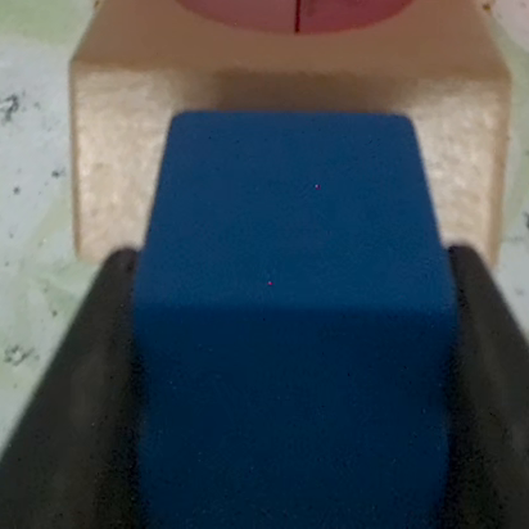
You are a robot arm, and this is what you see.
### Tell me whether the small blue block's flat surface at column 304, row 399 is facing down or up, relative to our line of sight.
down

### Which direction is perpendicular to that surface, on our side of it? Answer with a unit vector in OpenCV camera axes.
x=-0.03, y=0.54, z=-0.84

